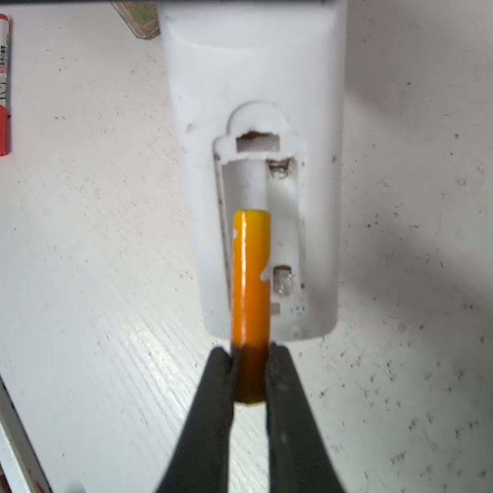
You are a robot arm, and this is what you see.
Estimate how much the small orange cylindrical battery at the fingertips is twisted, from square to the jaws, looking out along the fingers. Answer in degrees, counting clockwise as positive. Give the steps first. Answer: Ends: upper (x=250, y=210); lower (x=252, y=403)
Axis, lower to upper (right, down, forward): x=-0.01, y=-1.00, z=-0.02
Fingers: x=0.00, y=-0.65, z=0.76
Result: 0
